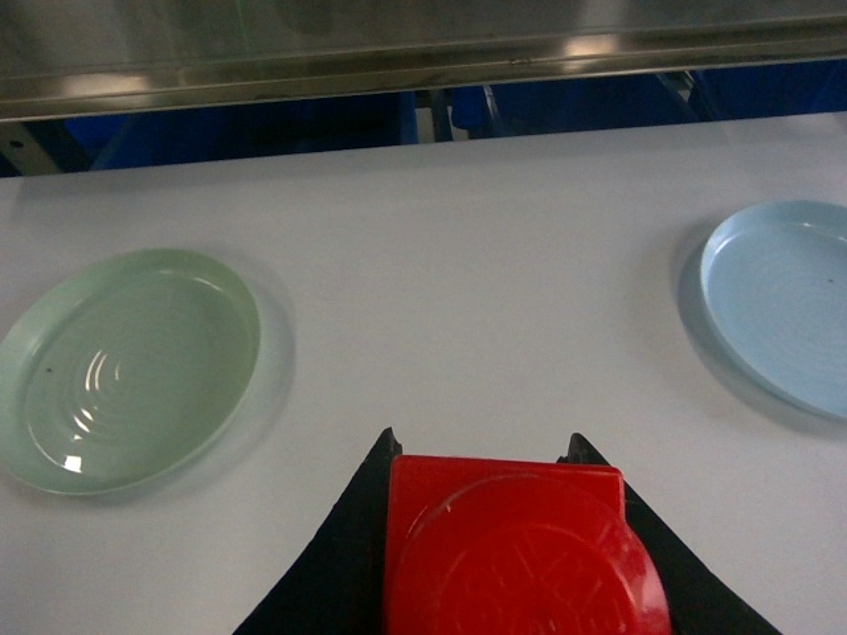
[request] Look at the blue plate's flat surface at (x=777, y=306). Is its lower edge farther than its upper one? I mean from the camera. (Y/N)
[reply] N
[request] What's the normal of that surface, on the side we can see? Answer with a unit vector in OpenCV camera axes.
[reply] [-0.02, -0.51, -0.86]
